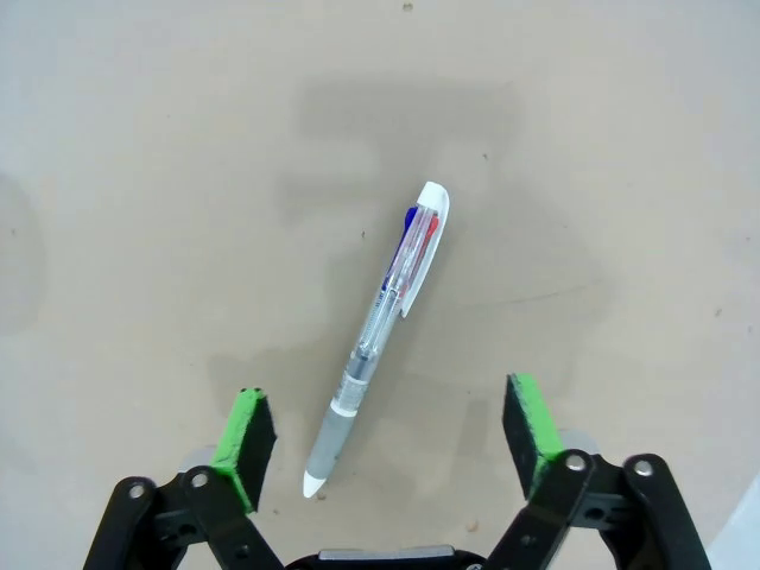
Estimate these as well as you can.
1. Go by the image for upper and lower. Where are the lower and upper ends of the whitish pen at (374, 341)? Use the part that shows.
(302, 495) and (445, 187)
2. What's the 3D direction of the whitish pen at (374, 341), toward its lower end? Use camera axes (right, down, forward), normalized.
(-0.40, 0.89, 0.20)
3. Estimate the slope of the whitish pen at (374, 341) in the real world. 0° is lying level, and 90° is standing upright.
2 degrees.
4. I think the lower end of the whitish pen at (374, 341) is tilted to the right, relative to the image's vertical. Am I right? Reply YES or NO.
NO
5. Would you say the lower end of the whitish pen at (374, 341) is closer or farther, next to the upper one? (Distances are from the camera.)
Farther.
